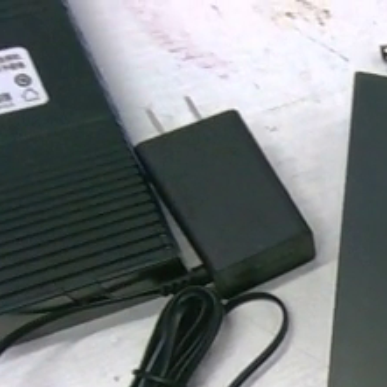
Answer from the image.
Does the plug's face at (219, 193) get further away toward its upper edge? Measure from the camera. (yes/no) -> Yes.
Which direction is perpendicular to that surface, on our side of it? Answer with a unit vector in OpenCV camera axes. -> x=-0.20, y=-0.43, z=-0.88
